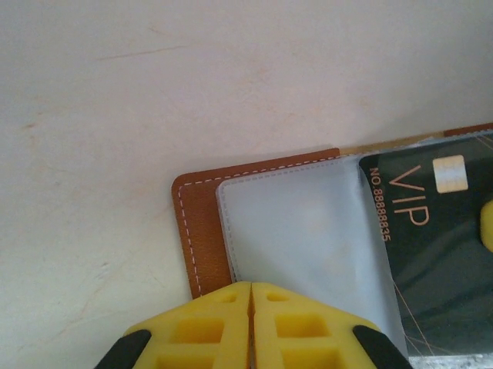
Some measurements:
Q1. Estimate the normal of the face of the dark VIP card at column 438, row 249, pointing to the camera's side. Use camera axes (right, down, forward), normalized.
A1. x=-0.09, y=0.11, z=-0.99

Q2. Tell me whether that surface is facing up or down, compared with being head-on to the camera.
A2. down

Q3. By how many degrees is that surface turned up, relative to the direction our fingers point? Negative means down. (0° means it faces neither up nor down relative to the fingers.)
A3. 20

